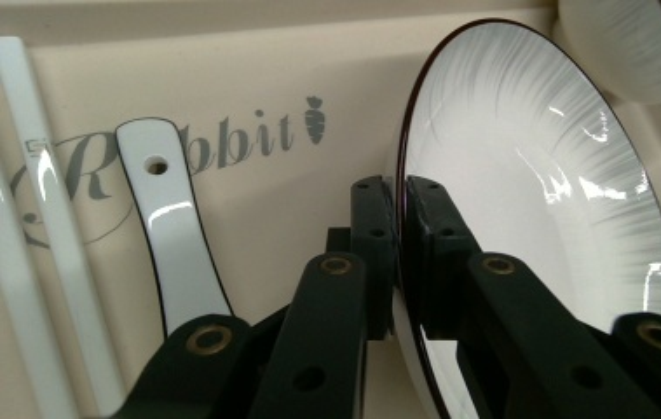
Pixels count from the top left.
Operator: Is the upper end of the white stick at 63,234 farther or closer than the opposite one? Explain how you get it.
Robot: Ends: upper 5,37; lower 114,412
Axis, lower to upper (right, down, forward): [-0.32, -0.94, 0.11]
Result: Farther
